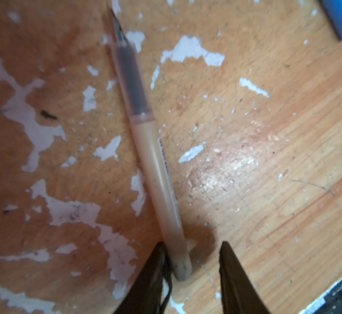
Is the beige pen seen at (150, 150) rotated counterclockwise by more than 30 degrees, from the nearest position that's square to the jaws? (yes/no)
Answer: No
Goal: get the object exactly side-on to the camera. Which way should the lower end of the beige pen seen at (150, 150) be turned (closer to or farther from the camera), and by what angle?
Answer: Turn it closer to the camera by 10 degrees
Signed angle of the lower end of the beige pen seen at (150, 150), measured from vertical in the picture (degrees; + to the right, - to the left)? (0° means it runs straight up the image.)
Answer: 16
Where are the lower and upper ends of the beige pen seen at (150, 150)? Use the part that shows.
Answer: (186, 279) and (110, 9)
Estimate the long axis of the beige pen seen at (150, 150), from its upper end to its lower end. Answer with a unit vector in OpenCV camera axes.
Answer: x=0.27, y=0.95, z=0.17
